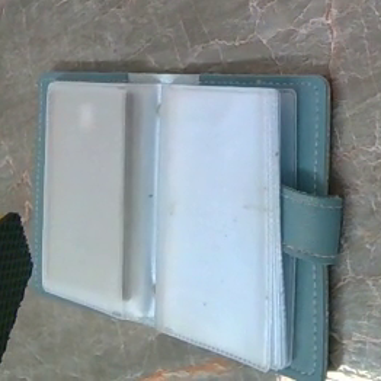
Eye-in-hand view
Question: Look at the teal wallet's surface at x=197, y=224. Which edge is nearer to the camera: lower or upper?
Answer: upper

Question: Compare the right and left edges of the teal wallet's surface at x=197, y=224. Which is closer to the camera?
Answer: right

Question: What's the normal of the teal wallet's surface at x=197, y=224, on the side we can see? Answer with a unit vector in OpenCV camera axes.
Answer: (-0.69, 0.14, -0.71)

